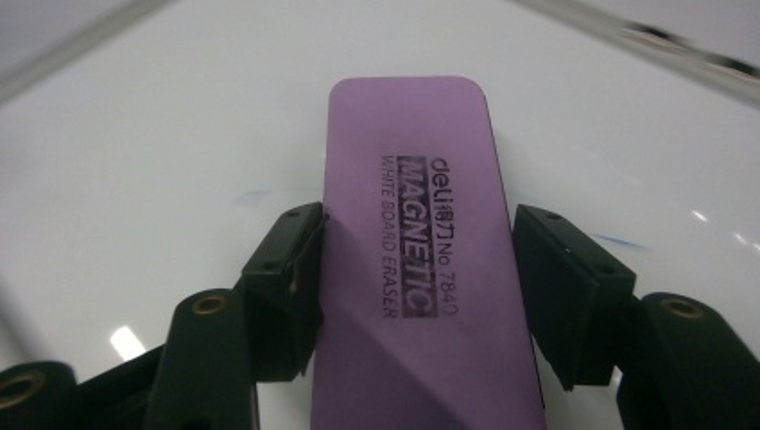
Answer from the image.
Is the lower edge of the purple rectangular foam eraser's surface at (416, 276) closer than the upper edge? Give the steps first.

Normal (right, down, forward): [-0.02, -0.44, -0.90]
Result: Yes

